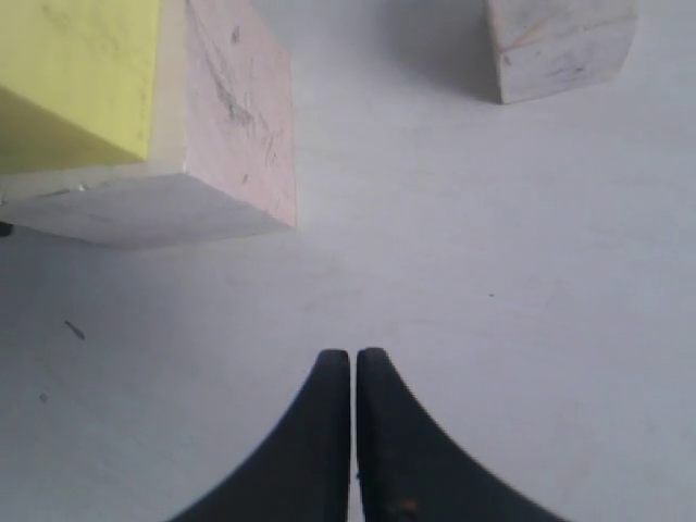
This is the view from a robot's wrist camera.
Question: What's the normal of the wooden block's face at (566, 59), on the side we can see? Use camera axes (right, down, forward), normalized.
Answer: (0.12, 0.97, -0.20)

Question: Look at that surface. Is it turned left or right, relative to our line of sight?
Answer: Right.

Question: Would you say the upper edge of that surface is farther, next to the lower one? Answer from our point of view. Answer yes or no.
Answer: No.

